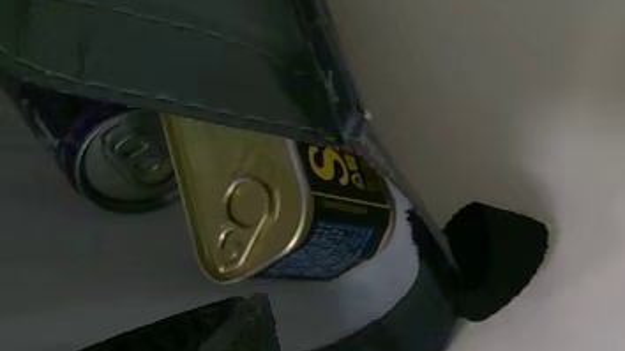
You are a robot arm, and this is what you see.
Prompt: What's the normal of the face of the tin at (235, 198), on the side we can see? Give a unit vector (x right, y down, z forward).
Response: (-0.68, -0.16, -0.71)

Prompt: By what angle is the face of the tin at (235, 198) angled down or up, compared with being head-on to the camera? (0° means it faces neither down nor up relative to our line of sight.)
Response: 11° up

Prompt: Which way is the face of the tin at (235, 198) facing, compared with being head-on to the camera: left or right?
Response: left

